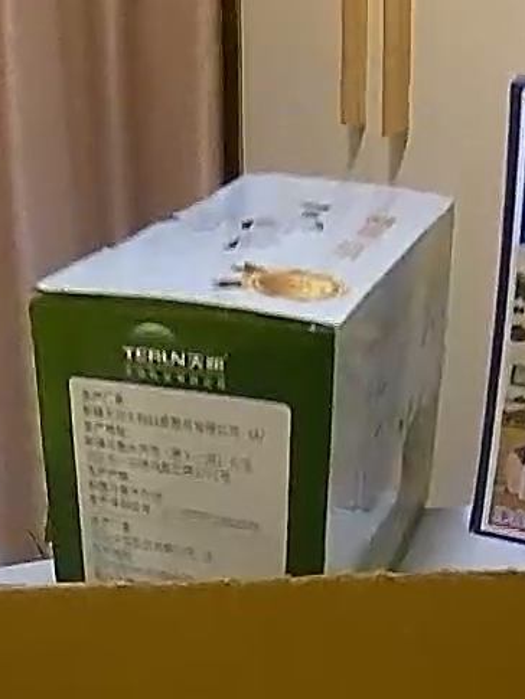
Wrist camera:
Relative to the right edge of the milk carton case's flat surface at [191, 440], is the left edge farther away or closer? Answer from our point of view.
farther away

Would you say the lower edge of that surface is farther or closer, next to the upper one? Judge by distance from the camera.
farther

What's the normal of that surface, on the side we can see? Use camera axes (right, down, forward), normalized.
[-0.31, 0.30, -0.90]

